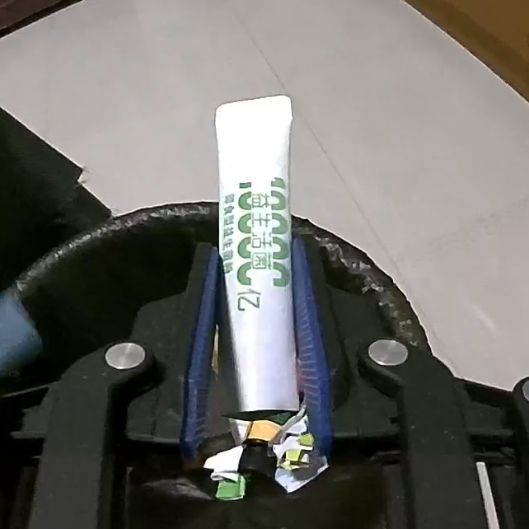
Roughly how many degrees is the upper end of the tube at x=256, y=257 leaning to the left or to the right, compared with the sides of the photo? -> Left by 3°
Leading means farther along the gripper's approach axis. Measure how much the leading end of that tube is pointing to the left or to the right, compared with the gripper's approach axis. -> Left by 3°
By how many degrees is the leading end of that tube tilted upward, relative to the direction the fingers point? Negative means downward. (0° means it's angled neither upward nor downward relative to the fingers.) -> 35
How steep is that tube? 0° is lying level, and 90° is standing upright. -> 8°
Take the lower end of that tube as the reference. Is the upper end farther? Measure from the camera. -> Yes
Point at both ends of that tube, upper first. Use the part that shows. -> x=248, y=97 and x=266, y=416
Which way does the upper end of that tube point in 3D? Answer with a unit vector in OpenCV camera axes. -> (-0.06, -0.90, 0.43)
